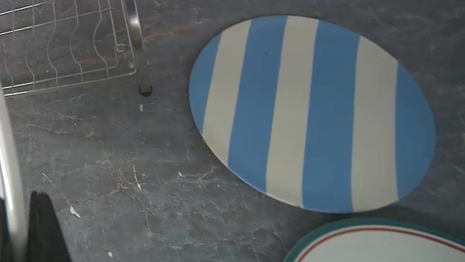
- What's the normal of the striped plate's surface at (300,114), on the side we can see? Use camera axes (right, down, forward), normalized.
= x=0.17, y=-0.21, z=-0.96
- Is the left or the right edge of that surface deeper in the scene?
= Right
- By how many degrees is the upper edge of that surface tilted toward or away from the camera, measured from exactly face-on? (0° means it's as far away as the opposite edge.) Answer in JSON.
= {"direction": "away", "degrees": 16}
